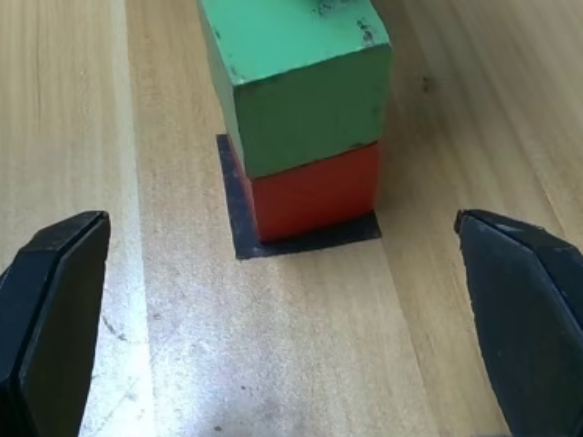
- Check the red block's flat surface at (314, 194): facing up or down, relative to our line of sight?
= down
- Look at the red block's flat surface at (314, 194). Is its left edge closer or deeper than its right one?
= closer
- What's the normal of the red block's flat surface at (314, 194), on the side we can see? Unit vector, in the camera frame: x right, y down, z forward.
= (0.31, 0.80, -0.52)
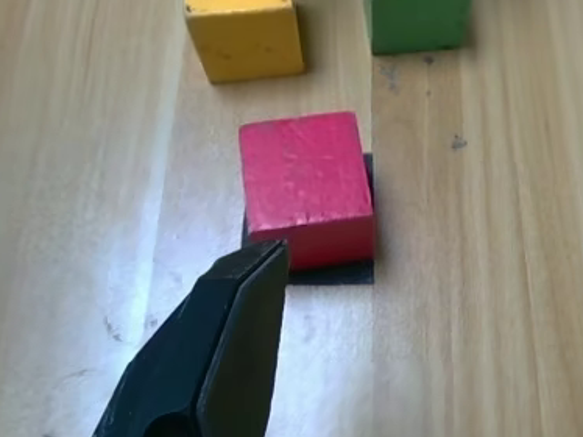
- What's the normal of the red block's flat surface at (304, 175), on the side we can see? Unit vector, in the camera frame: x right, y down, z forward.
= (-0.09, -0.37, -0.92)
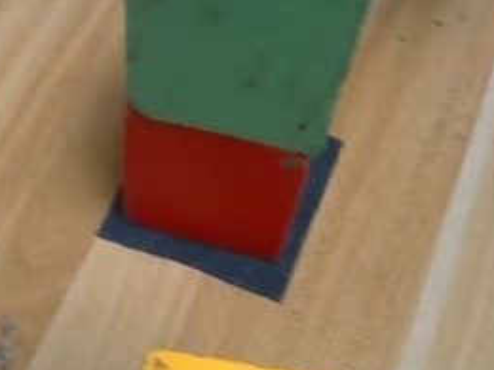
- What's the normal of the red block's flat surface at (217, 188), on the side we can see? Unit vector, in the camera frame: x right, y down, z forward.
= (-0.20, 0.74, -0.64)
